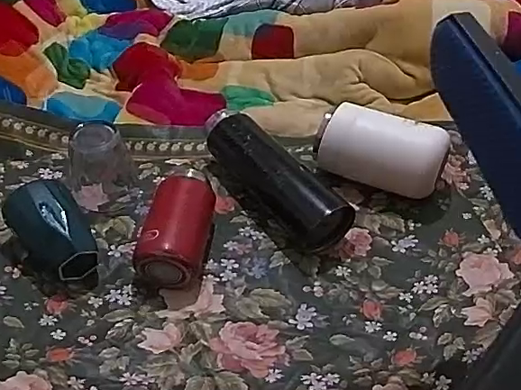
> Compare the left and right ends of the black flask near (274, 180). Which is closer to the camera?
Right.
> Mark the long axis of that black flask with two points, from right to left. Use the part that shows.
(341, 239) and (210, 119)
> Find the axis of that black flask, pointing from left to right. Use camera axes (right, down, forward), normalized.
(0.56, 0.59, -0.58)
